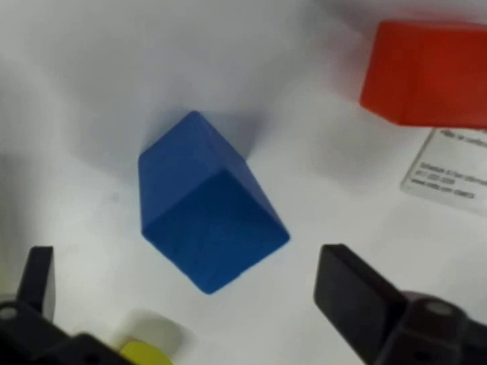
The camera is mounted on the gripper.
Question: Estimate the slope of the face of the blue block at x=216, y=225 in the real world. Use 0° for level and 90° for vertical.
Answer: 4 deg

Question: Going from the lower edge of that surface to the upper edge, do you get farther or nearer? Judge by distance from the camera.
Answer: nearer

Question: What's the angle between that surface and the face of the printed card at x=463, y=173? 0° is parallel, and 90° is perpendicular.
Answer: 4 deg

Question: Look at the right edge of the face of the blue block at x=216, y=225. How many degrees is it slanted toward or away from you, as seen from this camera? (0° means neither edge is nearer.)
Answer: away by 7 deg

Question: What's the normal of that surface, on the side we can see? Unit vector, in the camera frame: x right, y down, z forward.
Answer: (0.16, 0.35, -0.92)

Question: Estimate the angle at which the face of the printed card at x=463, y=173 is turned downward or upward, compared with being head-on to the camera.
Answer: down by 27 deg

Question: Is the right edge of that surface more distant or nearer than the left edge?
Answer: more distant

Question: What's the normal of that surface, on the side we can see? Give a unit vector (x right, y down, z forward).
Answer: (0.17, 0.42, -0.89)

